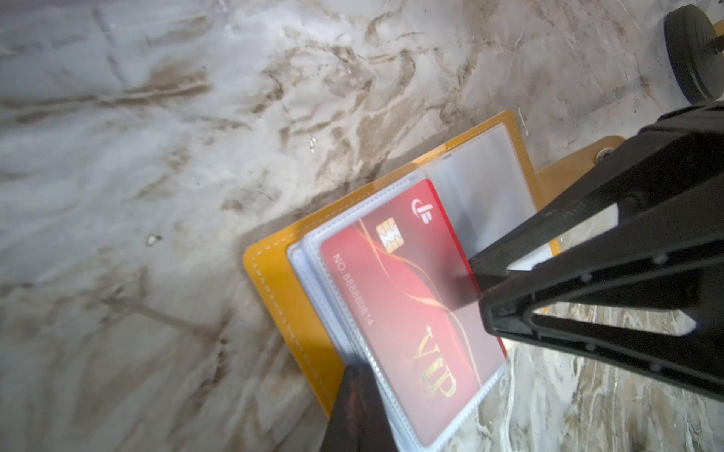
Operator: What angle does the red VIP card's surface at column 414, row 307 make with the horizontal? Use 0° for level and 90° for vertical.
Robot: 2°
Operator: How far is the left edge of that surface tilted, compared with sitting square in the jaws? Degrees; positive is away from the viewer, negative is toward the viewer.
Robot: -22
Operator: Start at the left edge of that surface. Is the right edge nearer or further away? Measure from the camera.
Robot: further away
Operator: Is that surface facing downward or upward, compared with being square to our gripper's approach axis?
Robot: upward
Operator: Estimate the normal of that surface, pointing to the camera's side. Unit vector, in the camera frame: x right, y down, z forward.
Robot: [0.40, -0.13, -0.91]
